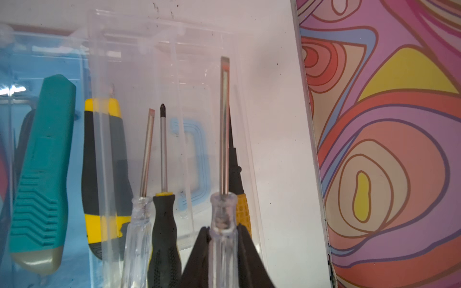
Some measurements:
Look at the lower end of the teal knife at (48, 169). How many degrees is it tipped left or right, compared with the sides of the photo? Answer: Left by 4°
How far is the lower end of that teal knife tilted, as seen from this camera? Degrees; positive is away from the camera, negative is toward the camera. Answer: -5
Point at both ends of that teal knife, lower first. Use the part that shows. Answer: (41, 276) and (55, 73)
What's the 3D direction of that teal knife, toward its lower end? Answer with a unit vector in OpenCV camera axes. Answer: (0.10, 0.98, -0.15)
